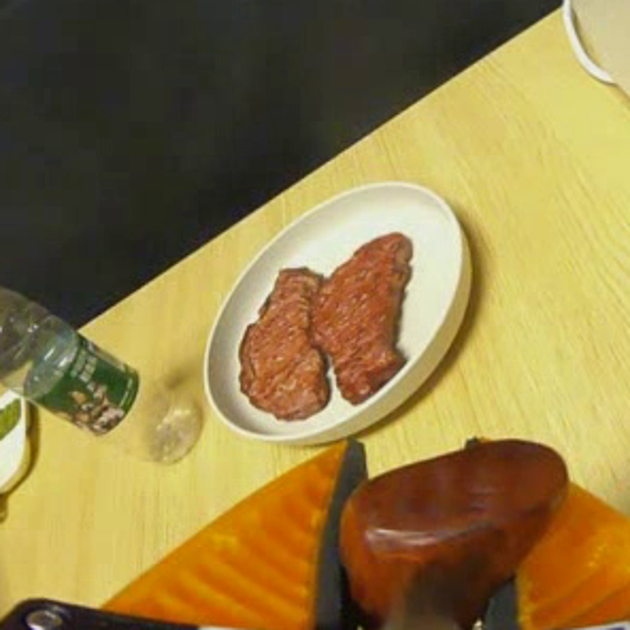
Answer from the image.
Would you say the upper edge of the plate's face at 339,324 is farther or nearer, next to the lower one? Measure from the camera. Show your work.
Normal (right, down, forward): [-0.62, -0.50, -0.61]
Result: farther
